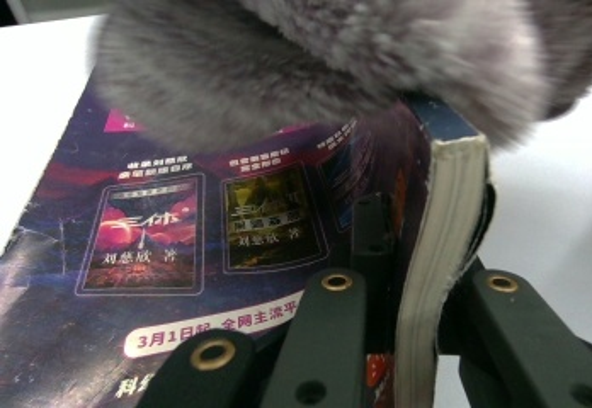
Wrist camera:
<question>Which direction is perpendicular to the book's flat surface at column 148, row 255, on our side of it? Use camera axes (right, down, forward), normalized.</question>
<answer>(-0.08, -0.70, -0.71)</answer>
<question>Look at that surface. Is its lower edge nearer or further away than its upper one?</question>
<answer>nearer</answer>
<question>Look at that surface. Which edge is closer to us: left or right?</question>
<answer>right</answer>
